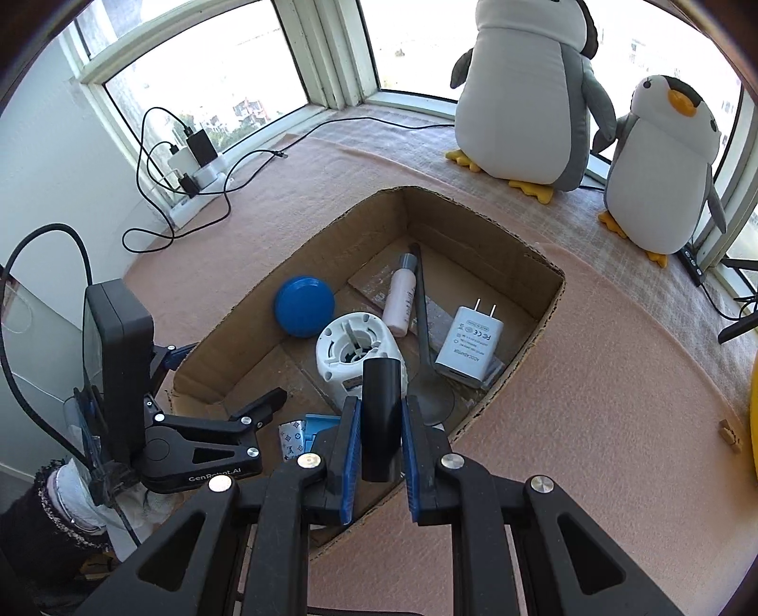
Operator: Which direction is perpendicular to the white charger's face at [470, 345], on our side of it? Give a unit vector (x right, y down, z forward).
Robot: (-0.18, -0.47, -0.86)
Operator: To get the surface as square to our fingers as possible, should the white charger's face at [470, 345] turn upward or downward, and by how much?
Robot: Turn it 40 degrees down
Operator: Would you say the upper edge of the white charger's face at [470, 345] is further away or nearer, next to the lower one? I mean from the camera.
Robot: Further away
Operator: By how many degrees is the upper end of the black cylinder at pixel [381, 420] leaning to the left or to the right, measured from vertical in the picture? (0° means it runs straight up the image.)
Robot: 1 degree right
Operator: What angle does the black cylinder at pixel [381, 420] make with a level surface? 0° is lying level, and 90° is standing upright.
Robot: 7 degrees
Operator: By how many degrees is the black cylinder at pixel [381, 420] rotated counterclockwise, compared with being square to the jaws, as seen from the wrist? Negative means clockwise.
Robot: -1
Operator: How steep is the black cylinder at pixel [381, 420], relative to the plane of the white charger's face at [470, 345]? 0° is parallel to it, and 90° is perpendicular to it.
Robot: 5 degrees
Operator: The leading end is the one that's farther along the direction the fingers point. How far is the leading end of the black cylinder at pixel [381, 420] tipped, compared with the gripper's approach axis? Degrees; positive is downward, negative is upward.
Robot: -55
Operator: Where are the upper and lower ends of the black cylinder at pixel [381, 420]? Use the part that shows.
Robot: [381, 357] and [380, 482]
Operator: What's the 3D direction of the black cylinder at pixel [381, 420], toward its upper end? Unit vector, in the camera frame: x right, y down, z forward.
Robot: (0.02, -0.91, 0.41)
